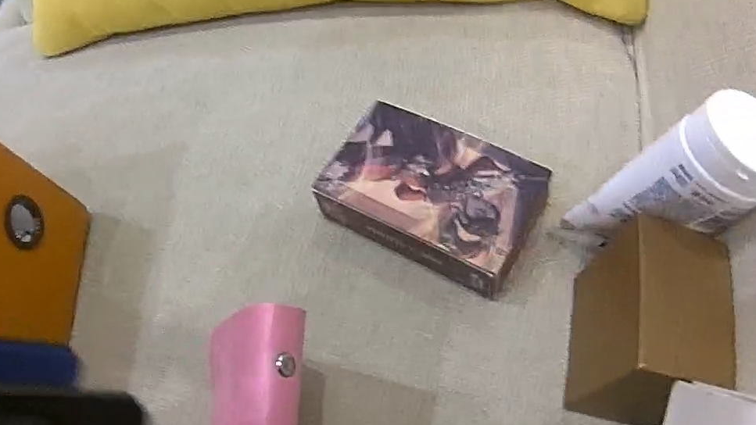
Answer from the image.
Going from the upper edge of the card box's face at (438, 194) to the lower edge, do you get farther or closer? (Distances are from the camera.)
closer
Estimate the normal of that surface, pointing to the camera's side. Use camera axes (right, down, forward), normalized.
[-0.13, -0.53, -0.84]
